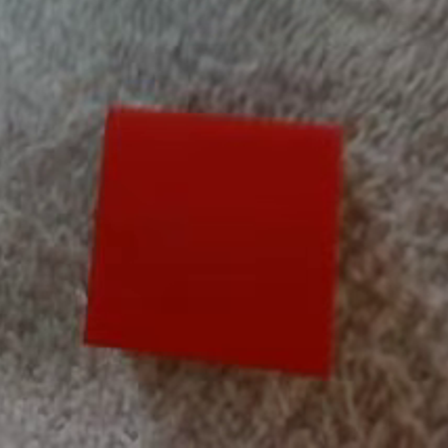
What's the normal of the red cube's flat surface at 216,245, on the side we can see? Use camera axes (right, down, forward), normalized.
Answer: (-0.07, -0.02, -1.00)
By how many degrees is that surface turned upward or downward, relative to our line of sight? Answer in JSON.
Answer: {"direction": "none", "degrees": 0}
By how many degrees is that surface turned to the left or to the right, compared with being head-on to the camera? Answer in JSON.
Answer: {"direction": "left", "degrees": 4}
